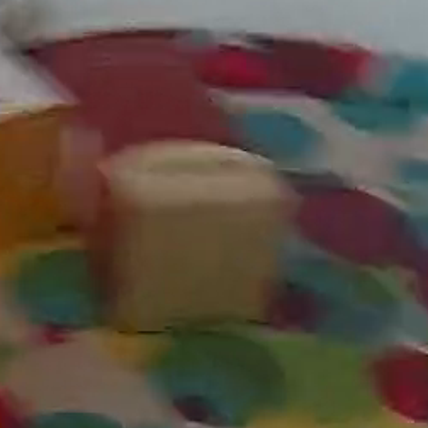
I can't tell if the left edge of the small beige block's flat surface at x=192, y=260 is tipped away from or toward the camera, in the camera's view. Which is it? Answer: toward the camera
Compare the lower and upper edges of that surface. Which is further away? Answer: the lower edge
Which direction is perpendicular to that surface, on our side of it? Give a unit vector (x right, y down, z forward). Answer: [0.30, 0.54, -0.78]
